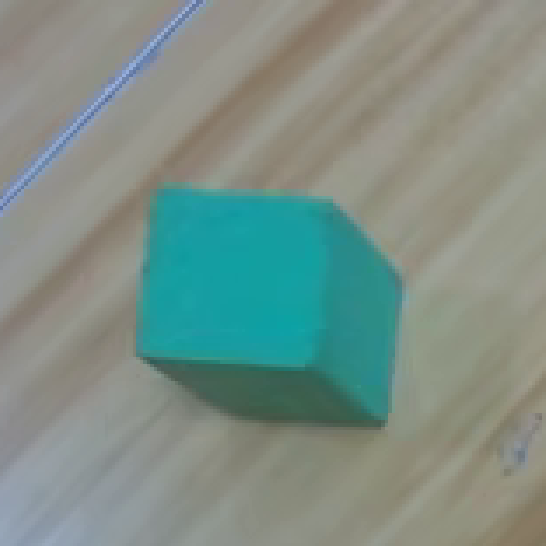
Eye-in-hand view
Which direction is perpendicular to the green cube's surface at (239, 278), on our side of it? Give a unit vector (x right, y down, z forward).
(-0.41, -0.36, -0.84)
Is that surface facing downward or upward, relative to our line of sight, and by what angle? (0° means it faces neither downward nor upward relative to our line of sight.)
23° up
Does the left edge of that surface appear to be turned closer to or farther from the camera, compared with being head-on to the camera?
farther
